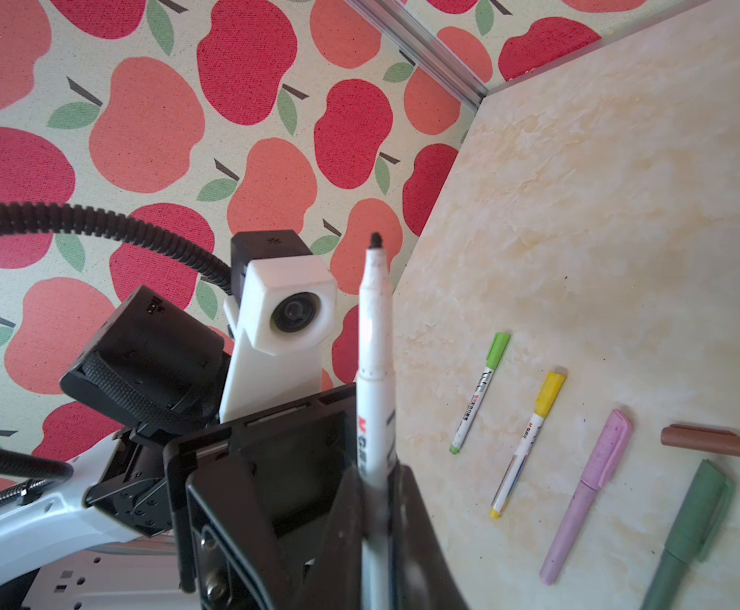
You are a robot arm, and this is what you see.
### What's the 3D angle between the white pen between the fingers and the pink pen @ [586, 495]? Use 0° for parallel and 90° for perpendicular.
25 degrees

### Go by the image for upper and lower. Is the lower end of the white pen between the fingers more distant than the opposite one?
yep

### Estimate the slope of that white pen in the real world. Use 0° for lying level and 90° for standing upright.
25 degrees

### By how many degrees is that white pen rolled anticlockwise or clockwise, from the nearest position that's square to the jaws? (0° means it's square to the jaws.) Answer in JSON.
{"direction": "none", "degrees": 0}

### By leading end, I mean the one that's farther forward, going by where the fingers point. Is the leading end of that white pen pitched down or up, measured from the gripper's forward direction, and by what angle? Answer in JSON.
{"direction": "up", "degrees": 67}

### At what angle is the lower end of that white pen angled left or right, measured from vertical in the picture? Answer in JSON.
{"direction": "none", "degrees": 0}

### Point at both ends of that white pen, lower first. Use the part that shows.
[377, 609] and [374, 233]

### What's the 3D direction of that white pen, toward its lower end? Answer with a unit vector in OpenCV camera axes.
x=0.01, y=0.99, z=0.11

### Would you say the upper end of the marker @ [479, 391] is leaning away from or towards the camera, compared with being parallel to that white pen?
away

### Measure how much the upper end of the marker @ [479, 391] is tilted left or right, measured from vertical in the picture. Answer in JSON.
{"direction": "right", "degrees": 23}

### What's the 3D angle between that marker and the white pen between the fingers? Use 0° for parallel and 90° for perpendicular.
26 degrees

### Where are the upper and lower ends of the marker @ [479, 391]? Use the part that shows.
[505, 332] and [453, 453]

